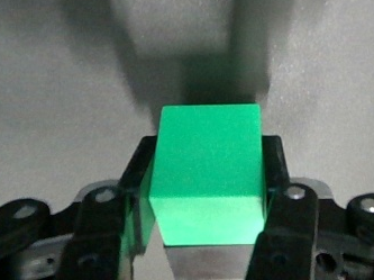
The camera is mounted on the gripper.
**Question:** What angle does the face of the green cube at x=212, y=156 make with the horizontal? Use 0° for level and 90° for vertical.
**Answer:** 84°

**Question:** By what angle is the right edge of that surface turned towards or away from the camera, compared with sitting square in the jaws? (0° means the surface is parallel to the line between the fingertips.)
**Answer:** Away from the camera by 1°

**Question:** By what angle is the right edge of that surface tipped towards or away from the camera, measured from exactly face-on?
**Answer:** Towards the camera by 4°

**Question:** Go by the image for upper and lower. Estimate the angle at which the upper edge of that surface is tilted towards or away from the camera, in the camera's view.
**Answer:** Away from the camera by 30°

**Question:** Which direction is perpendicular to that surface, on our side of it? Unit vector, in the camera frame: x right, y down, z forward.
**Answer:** [-0.10, -0.53, -0.84]

